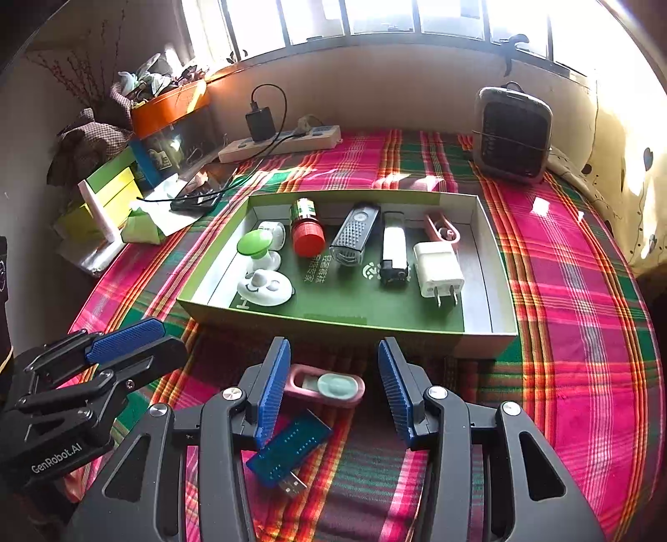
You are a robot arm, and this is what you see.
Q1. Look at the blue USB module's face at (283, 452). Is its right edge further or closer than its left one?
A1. closer

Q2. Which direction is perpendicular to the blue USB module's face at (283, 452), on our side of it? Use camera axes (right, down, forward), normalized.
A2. (-0.11, -0.64, -0.76)

